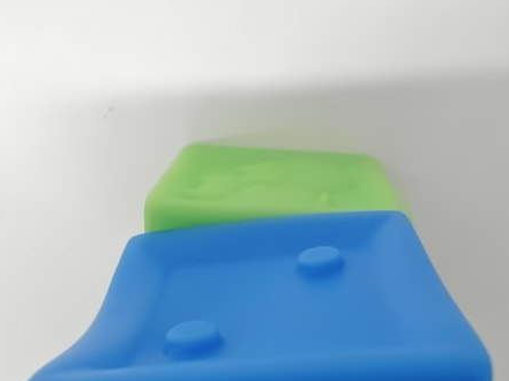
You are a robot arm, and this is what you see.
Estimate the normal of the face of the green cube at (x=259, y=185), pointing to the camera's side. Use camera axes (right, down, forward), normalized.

(0.06, -0.95, -0.30)

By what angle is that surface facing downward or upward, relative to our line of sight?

73° up

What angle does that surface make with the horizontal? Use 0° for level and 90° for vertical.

88°

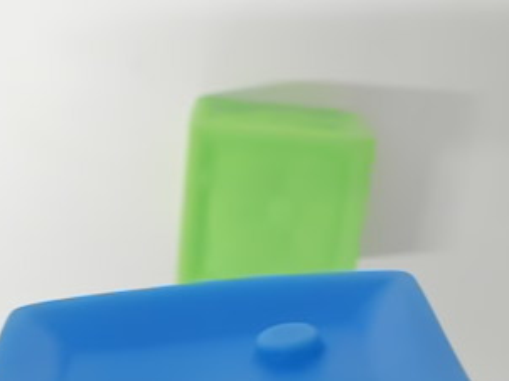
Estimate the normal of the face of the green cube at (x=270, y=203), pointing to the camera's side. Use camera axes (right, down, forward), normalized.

(-0.01, 0.19, -0.98)

